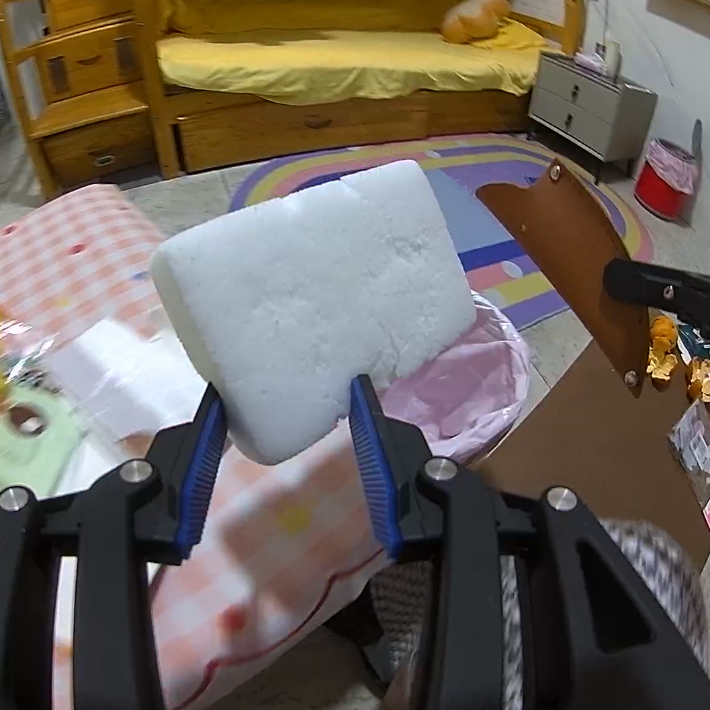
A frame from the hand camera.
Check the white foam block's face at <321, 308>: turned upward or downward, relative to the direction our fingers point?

Up

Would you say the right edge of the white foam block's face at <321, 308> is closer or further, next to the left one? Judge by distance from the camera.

Further

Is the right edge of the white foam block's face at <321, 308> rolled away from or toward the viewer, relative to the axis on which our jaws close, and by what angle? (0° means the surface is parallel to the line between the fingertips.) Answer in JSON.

{"direction": "away", "degrees": 24}

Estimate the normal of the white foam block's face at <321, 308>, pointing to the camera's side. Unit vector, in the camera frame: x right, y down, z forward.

(0.57, -0.02, -0.82)

